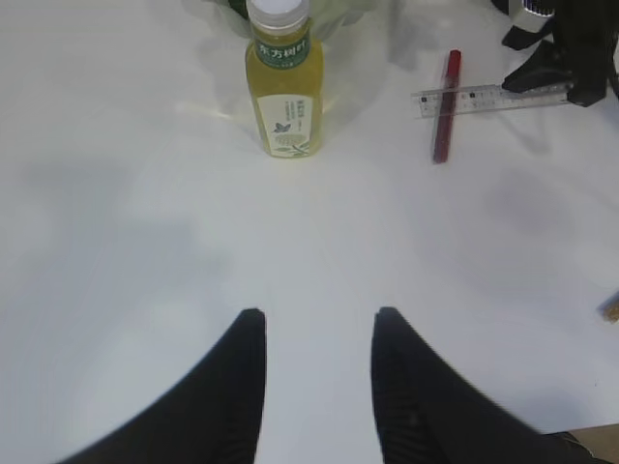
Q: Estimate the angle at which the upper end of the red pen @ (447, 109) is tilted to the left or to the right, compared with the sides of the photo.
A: 9° right.
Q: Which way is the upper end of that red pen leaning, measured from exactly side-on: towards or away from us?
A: Away.
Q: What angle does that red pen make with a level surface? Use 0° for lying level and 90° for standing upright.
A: 1°.
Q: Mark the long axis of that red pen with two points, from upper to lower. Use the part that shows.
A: (456, 50) and (439, 164)
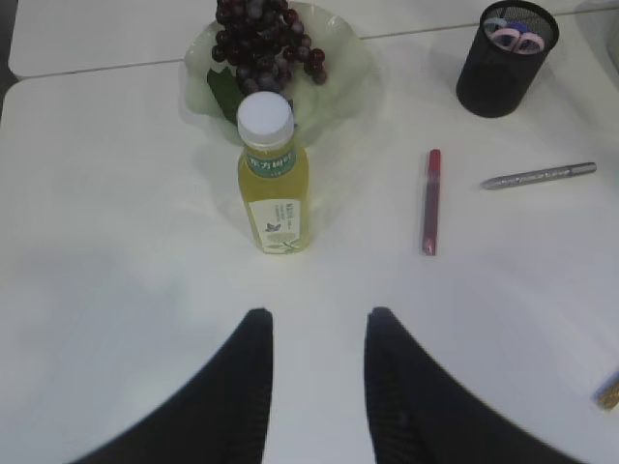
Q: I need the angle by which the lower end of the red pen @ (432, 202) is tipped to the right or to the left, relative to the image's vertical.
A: 4° left.
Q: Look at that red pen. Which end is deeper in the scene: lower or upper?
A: Upper.
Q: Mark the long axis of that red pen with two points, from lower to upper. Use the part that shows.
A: (428, 255) and (435, 149)
